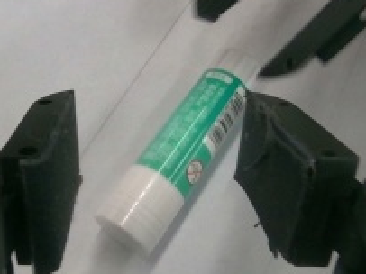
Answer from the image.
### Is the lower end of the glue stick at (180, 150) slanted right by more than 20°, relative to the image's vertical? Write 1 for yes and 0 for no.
0

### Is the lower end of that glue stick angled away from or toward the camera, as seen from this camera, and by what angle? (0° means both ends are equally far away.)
25° toward.

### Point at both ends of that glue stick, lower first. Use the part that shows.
(117, 240) and (247, 56)

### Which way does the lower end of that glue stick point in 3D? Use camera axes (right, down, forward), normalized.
(-0.52, 0.74, -0.43)

